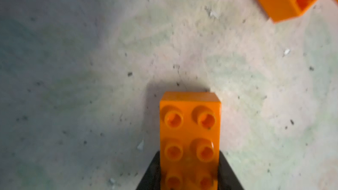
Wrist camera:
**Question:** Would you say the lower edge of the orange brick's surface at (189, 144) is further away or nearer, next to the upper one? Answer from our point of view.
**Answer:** Further away

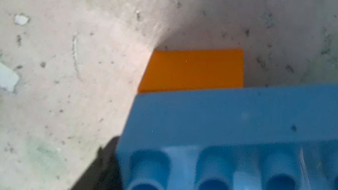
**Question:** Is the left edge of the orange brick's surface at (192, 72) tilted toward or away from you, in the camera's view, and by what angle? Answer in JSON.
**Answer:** {"direction": "away", "degrees": 5}

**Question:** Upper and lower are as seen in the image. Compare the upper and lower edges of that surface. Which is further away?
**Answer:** The upper edge

